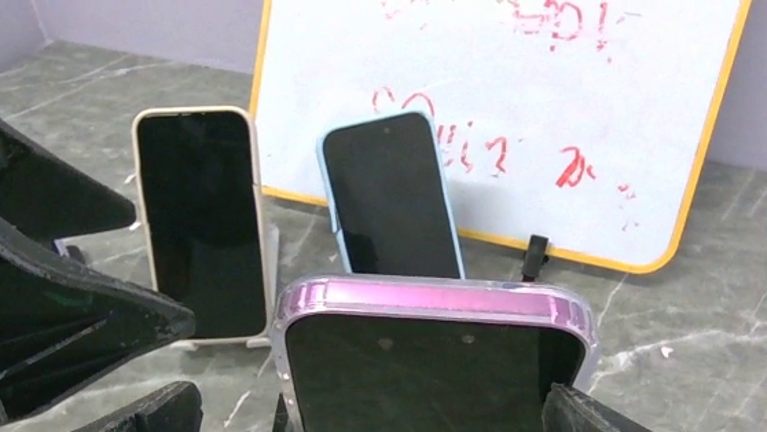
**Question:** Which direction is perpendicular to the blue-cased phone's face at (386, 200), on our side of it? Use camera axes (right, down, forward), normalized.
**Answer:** [0.21, 0.05, -0.98]

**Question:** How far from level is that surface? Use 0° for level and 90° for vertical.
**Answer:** 55°

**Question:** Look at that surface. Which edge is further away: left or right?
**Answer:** right

